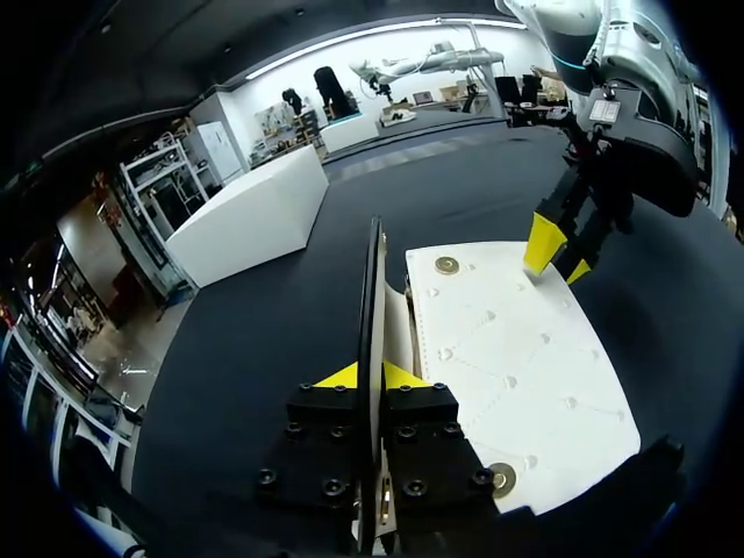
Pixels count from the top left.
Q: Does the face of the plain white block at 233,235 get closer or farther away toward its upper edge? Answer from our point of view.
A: Closer
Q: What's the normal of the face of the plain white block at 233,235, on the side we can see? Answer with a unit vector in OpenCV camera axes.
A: x=0.05, y=0.61, z=-0.79
